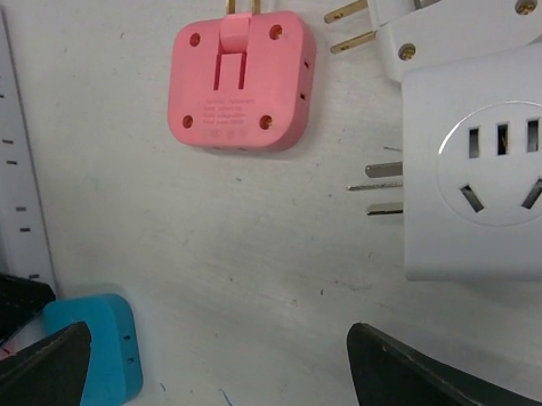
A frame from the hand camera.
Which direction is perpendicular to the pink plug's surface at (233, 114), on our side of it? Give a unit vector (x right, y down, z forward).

[-0.41, -0.05, -0.91]

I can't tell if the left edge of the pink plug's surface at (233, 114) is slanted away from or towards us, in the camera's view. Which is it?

Away

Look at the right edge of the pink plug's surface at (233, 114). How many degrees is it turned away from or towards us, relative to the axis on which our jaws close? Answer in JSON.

{"direction": "towards", "degrees": 30}

